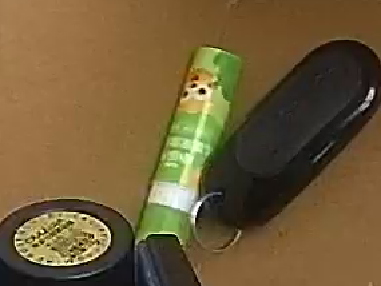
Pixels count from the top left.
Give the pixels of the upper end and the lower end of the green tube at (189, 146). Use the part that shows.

(222, 49) and (156, 243)

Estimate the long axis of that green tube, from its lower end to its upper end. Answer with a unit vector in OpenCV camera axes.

x=0.31, y=-0.93, z=0.21

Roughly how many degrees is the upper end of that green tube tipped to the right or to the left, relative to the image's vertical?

19 degrees right

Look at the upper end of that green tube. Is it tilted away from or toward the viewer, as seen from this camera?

away

